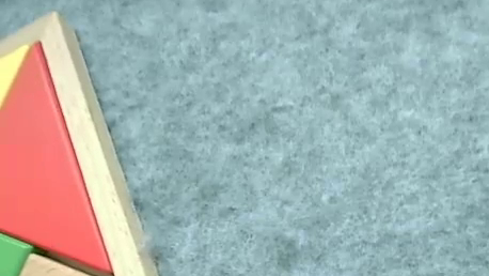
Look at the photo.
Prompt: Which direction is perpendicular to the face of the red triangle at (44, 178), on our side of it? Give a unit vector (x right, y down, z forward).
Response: (-0.36, -0.40, -0.84)

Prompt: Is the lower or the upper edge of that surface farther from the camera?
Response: the upper edge

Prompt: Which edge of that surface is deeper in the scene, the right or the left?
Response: the left edge

